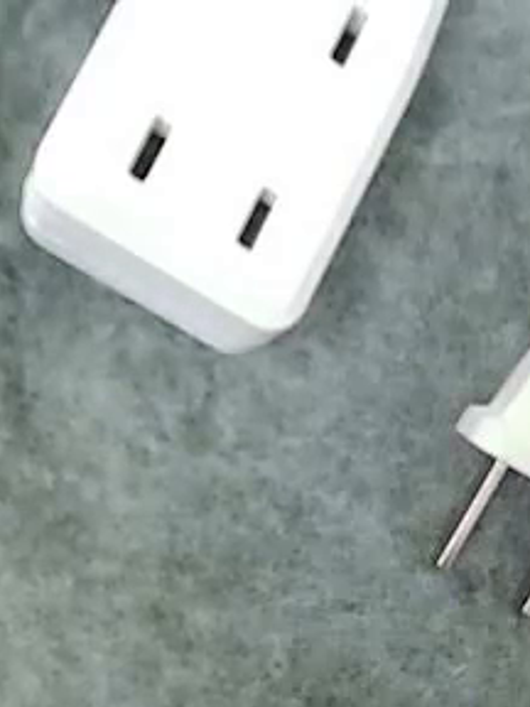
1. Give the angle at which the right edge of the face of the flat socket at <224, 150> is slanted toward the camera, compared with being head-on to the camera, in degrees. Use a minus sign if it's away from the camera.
-6
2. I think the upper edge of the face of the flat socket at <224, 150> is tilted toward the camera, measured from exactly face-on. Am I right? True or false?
False
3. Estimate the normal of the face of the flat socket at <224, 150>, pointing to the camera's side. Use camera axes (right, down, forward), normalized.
[0.13, -0.23, -0.96]
